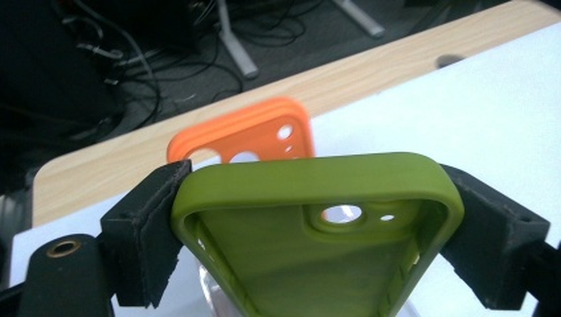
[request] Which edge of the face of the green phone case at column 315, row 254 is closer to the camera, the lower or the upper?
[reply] upper
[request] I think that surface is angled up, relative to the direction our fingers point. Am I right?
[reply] no
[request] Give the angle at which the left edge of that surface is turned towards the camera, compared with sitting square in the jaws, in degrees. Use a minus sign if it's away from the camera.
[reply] 0
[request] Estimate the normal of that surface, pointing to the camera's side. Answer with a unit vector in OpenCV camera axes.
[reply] [-0.01, 0.64, -0.77]
